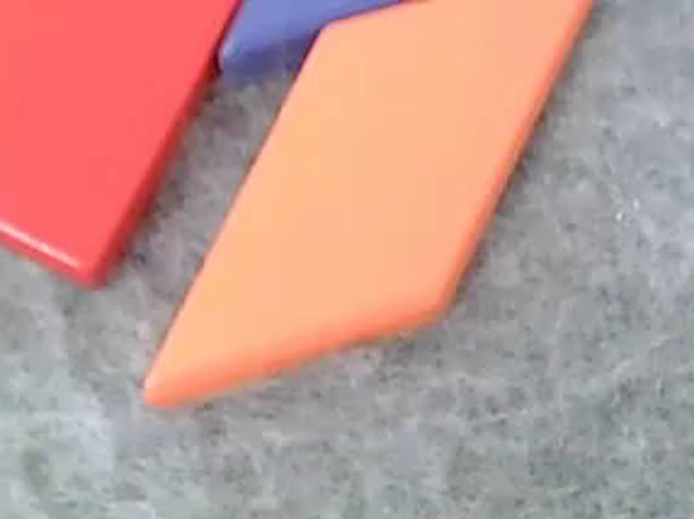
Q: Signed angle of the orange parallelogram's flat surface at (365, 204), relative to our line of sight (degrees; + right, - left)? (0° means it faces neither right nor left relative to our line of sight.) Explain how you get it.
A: Normal (right, down, forward): x=-0.09, y=-0.31, z=-0.95
Result: -5
